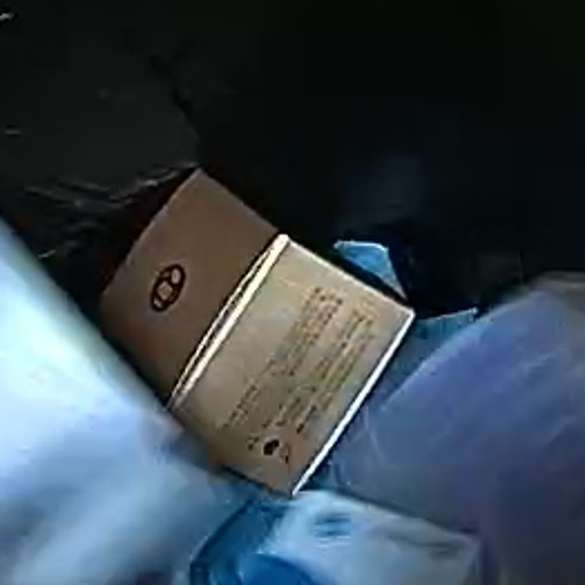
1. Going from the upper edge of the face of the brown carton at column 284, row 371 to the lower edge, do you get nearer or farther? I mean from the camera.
Farther
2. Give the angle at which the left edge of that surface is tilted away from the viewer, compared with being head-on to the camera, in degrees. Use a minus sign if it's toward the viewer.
-18
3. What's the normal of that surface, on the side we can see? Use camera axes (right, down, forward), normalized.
(0.29, 0.27, -0.92)
